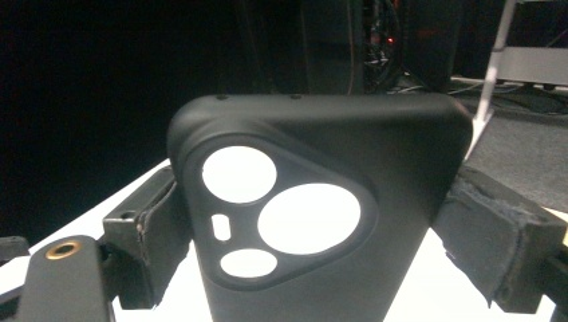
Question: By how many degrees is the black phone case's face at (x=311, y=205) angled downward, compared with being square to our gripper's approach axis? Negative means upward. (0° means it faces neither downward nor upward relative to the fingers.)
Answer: 10

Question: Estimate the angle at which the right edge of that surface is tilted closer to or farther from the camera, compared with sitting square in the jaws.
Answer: 4° farther

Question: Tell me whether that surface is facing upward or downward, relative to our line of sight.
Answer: down

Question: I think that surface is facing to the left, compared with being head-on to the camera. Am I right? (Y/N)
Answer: N

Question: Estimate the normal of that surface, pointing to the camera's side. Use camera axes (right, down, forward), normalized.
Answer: x=0.08, y=0.46, z=-0.88

